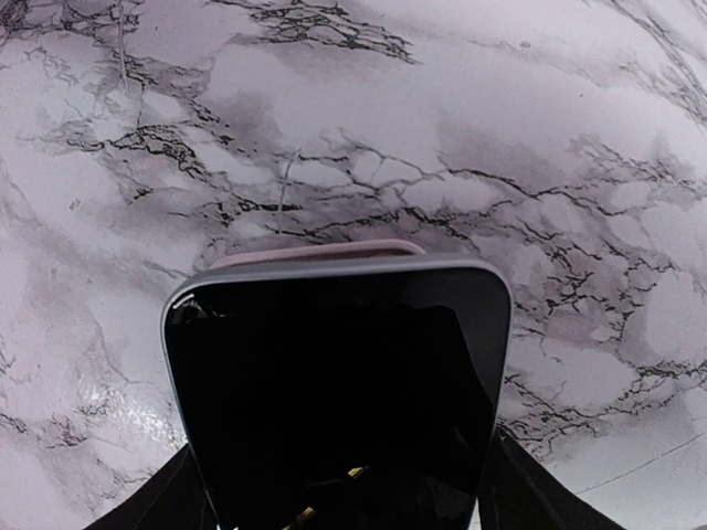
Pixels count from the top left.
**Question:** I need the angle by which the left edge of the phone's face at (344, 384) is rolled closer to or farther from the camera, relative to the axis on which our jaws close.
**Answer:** closer to the camera by 4 degrees

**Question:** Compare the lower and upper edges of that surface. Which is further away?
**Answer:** the lower edge

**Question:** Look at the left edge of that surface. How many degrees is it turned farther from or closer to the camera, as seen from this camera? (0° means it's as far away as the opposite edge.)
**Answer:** closer to the camera by 4 degrees

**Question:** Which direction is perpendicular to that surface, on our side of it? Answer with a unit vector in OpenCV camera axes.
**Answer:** x=0.09, y=0.10, z=-0.99

